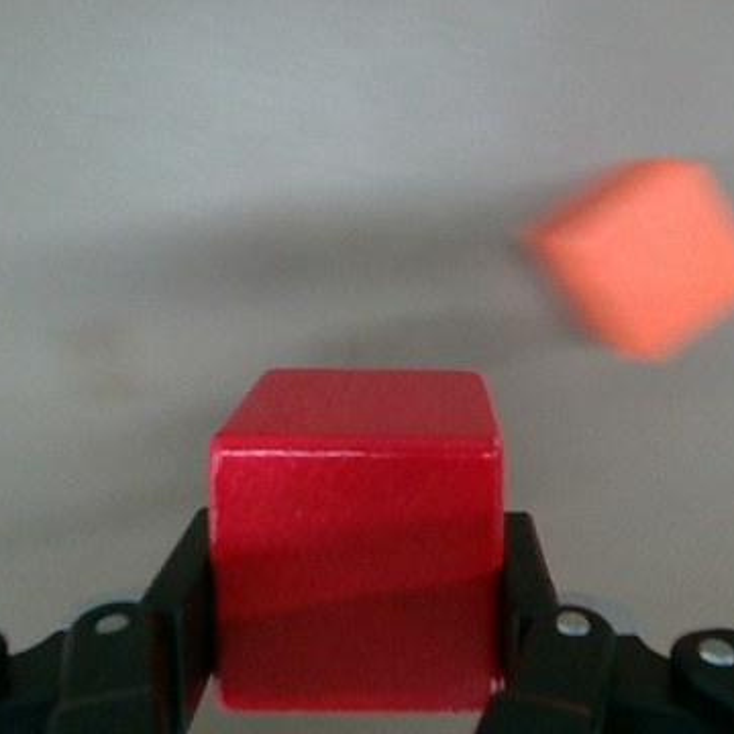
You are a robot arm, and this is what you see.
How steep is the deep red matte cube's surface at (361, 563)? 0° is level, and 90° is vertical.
7 degrees
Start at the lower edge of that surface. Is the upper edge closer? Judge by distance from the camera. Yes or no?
yes
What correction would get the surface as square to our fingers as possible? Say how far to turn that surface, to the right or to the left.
0 degrees
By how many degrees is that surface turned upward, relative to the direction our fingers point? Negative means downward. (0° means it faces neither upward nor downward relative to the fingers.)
-1
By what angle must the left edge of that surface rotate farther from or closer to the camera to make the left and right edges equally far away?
turn it closer to the camera by 4 degrees
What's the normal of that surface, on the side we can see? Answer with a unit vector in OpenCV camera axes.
[-0.06, 0.24, -0.97]
